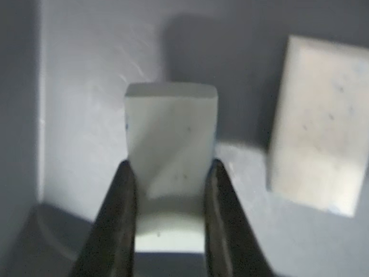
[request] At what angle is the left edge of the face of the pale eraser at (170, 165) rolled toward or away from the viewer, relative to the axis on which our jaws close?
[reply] 1° away from the viewer
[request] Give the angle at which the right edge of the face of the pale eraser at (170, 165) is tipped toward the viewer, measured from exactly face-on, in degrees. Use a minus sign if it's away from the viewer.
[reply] 3
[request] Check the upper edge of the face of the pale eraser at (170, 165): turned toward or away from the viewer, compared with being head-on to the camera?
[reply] toward the viewer
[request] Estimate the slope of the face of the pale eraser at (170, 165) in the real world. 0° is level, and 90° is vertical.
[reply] 10°
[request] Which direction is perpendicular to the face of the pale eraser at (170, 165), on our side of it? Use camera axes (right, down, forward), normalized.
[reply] x=-0.01, y=0.54, z=-0.84
